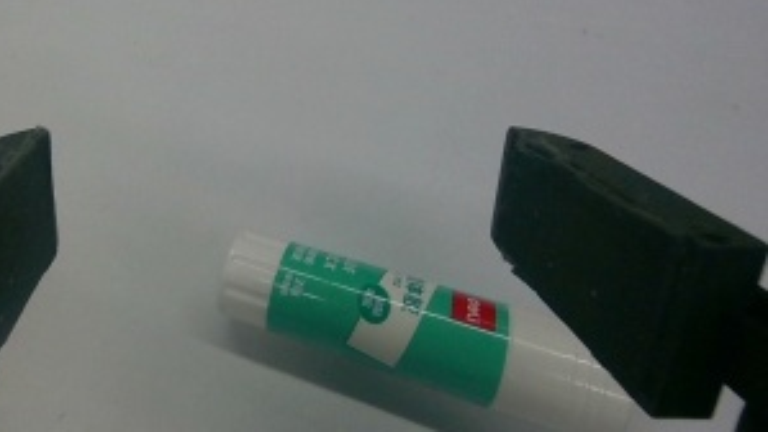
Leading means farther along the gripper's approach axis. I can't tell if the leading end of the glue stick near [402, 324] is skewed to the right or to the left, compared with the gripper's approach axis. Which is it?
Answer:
to the left
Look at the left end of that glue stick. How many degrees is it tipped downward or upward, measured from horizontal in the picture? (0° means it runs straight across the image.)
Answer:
18 degrees upward
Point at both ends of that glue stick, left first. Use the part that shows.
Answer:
[225, 265] and [632, 401]
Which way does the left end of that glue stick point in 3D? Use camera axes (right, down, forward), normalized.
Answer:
(-0.97, -0.26, -0.01)
